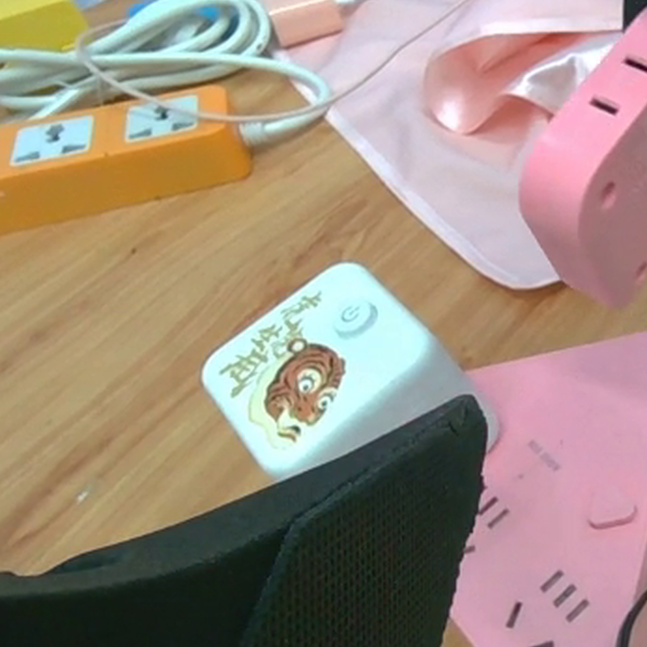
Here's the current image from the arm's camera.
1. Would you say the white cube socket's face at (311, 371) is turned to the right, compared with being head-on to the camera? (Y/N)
N
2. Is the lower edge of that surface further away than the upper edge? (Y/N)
N
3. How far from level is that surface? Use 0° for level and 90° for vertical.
10 deg
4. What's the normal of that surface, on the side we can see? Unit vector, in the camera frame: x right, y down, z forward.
(-0.47, -0.57, -0.67)
